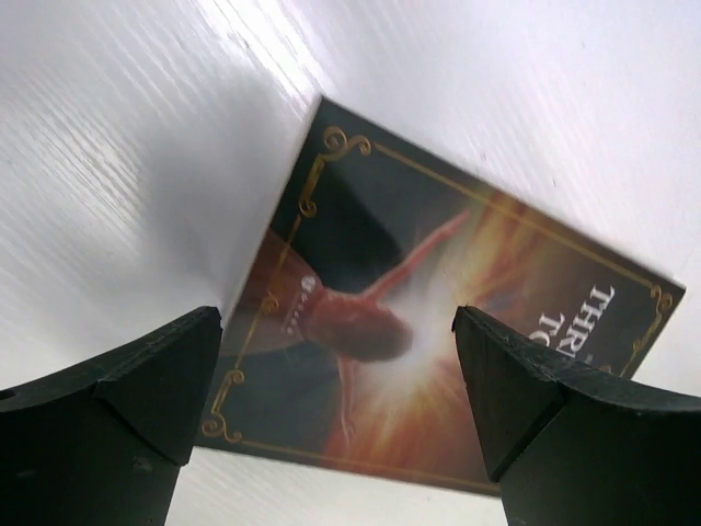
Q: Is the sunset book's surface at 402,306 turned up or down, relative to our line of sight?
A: down
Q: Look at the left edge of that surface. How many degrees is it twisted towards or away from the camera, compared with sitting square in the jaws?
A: towards the camera by 14 deg
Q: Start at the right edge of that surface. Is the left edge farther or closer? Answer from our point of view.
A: closer
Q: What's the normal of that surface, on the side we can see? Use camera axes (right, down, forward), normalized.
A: x=0.24, y=0.31, z=-0.92
